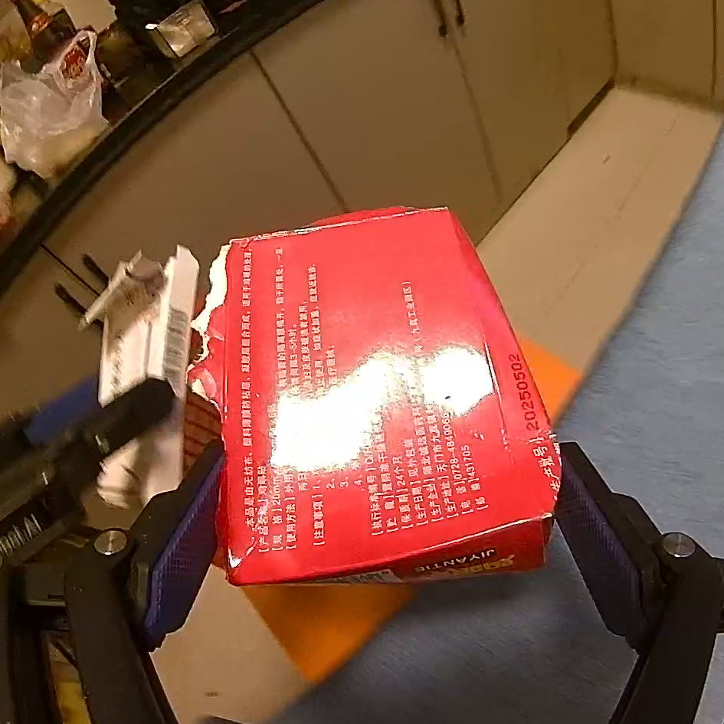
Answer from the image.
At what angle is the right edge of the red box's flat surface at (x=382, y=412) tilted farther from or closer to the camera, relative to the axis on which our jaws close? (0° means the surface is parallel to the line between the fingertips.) Closer by 3°
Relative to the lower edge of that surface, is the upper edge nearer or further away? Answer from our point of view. Further away
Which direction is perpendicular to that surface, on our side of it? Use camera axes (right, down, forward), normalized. [-0.10, -0.48, -0.87]
